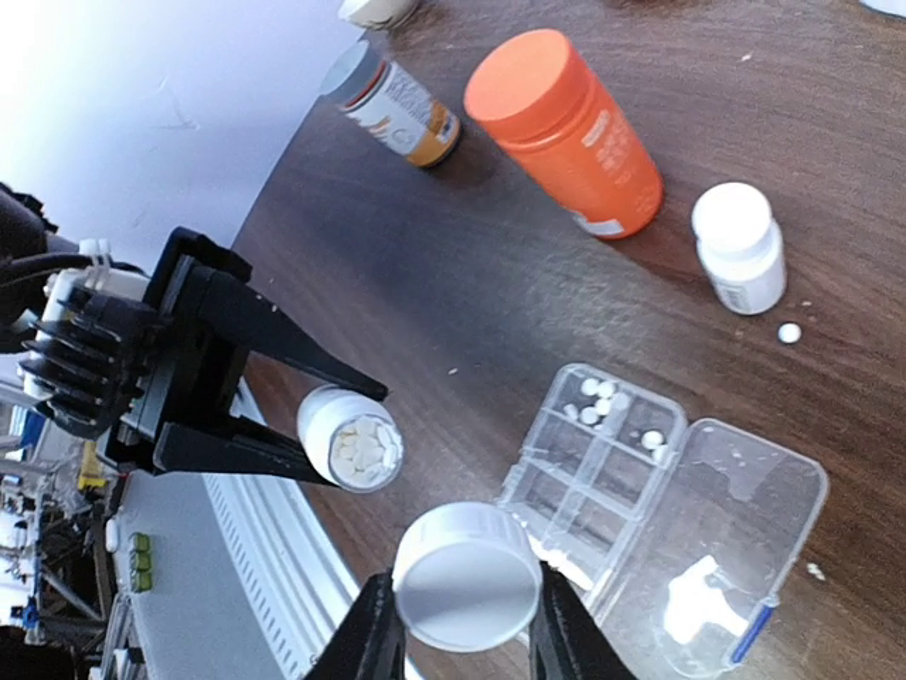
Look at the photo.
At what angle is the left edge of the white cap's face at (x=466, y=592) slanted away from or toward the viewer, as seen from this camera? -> 3° toward the viewer
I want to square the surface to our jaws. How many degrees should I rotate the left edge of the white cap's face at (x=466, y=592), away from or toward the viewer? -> turn it 2° away from the viewer
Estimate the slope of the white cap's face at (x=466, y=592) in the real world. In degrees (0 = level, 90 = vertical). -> 48°
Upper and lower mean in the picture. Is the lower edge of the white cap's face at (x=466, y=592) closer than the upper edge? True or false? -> false
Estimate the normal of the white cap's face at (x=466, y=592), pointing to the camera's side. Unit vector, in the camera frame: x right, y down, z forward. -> x=0.01, y=0.11, z=-0.99
